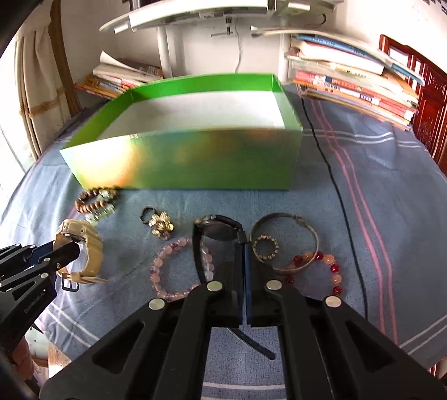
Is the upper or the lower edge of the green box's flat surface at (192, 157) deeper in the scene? Lower.
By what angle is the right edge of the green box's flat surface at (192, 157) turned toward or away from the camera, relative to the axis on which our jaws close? 1° toward.
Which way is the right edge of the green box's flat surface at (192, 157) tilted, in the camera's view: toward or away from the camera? Toward.
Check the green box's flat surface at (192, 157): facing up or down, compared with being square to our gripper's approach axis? Down.
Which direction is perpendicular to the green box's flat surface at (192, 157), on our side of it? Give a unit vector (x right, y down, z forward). (-0.08, 0.78, -0.62)
